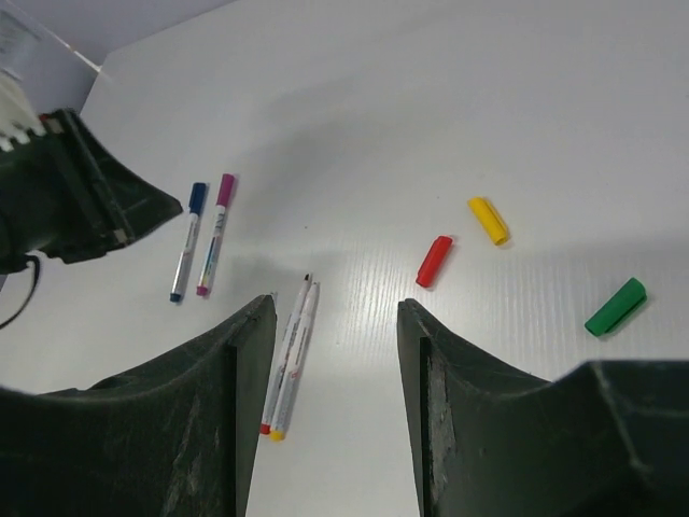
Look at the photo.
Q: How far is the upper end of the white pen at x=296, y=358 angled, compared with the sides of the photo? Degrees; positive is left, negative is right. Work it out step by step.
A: Ends: upper x=316, y=282; lower x=274, y=440
Result: -15
